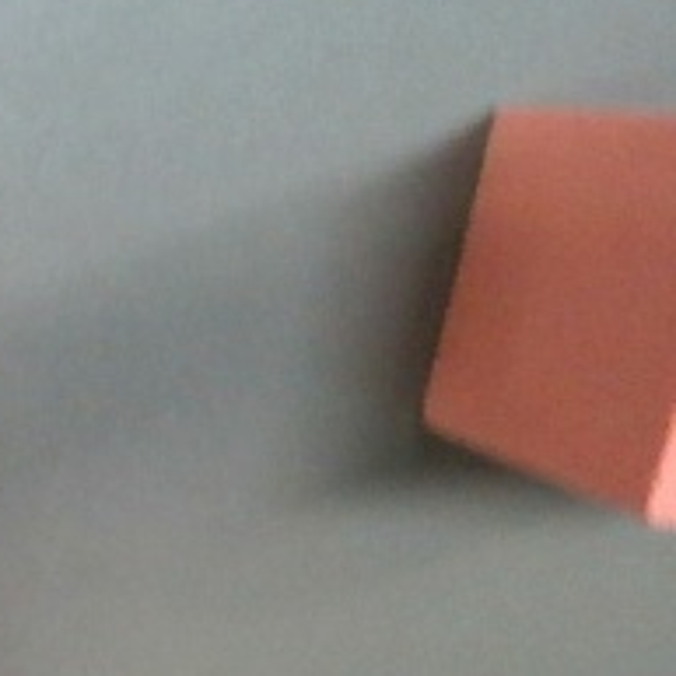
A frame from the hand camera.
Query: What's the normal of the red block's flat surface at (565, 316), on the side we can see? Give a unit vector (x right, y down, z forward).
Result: x=-0.88, y=-0.12, z=-0.46
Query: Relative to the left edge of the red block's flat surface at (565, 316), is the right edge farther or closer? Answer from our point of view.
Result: closer
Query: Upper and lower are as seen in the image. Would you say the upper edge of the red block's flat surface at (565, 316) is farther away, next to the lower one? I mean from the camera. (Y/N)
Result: Y
